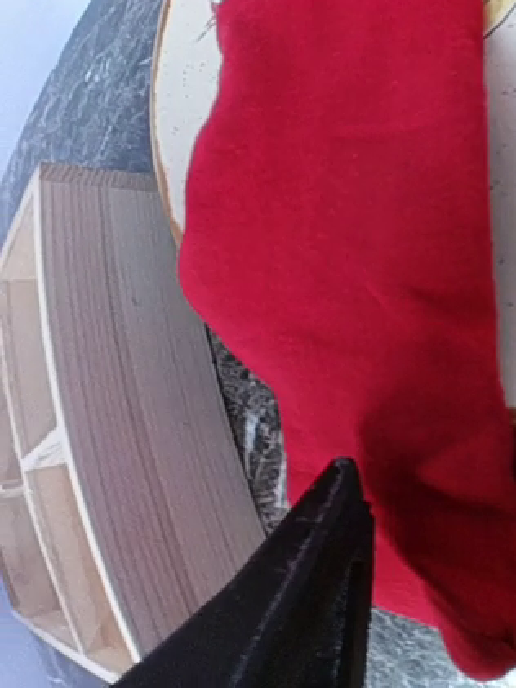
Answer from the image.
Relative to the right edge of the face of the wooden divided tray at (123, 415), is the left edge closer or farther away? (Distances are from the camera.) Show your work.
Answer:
Normal (right, down, forward): [0.54, -0.31, -0.78]
Result: closer
